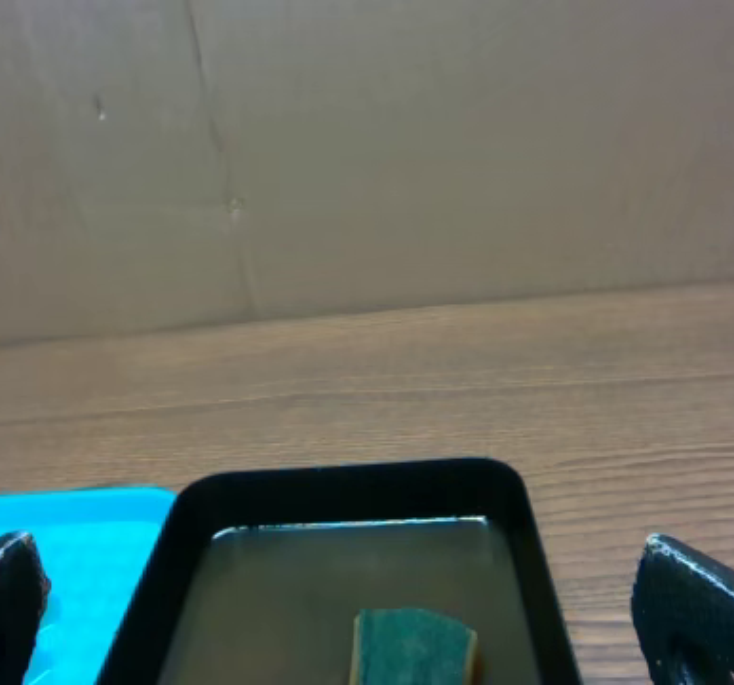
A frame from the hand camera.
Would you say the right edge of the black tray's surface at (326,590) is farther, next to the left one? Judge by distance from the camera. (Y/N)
N
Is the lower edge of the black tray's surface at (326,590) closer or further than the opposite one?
closer
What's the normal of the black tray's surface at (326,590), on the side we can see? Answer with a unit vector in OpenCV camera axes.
[-0.11, -0.89, -0.44]
